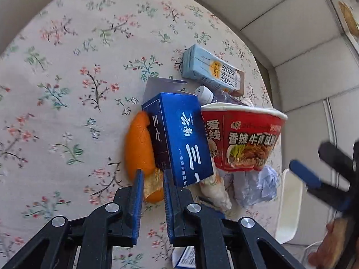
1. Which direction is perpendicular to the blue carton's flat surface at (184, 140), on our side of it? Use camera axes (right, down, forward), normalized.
(0.56, -0.20, -0.80)
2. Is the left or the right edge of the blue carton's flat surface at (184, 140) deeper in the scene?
the right edge
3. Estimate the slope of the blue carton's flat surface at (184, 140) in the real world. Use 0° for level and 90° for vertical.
1°
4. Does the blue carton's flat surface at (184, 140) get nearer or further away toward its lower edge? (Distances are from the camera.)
nearer
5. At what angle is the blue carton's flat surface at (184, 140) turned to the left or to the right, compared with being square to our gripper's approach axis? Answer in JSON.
{"direction": "right", "degrees": 28}
